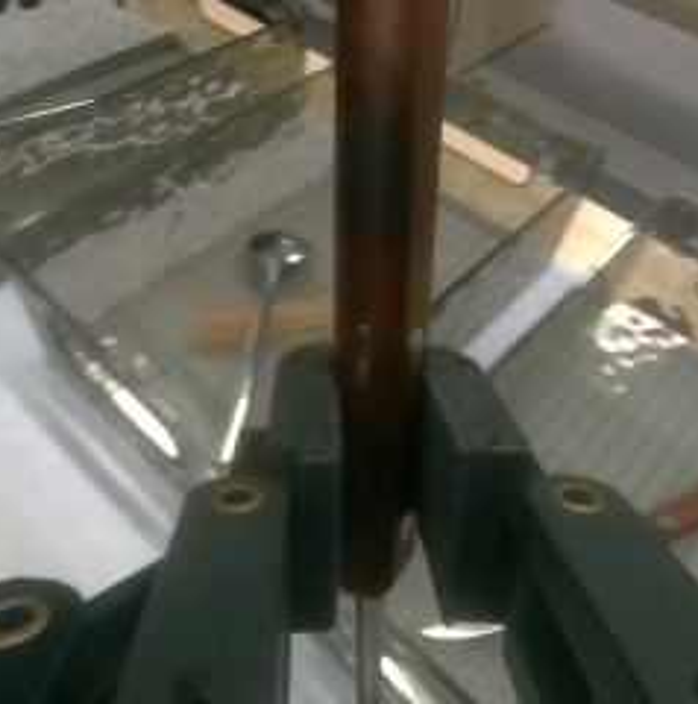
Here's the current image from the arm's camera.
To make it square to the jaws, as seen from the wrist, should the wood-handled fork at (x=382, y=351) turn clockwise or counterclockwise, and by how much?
0°.
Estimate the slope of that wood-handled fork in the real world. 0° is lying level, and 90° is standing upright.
54°.
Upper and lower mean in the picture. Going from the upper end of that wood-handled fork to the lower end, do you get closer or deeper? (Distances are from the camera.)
Deeper.
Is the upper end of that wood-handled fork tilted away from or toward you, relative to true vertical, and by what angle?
Away by 34°.
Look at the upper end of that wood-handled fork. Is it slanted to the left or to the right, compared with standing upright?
Left.
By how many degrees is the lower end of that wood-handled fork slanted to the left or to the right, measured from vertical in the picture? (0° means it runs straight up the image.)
Left by 3°.
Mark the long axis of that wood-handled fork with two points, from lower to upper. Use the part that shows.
(x=366, y=700) and (x=397, y=0)
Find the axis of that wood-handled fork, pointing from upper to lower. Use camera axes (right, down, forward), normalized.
x=-0.03, y=0.96, z=0.29
